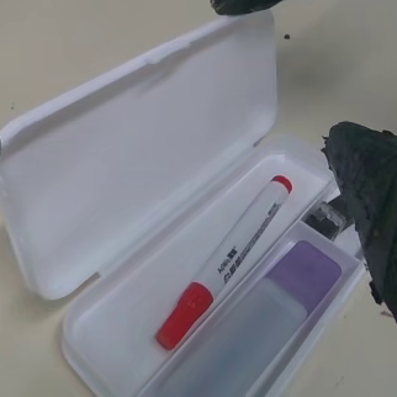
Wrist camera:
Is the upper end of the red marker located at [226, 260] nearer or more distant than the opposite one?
more distant
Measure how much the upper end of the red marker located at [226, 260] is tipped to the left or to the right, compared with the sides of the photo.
to the right by 37 deg
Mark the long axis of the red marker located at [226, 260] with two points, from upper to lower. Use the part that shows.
[286, 178] and [162, 346]
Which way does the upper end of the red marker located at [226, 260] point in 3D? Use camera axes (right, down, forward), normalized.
x=0.52, y=-0.56, z=0.65
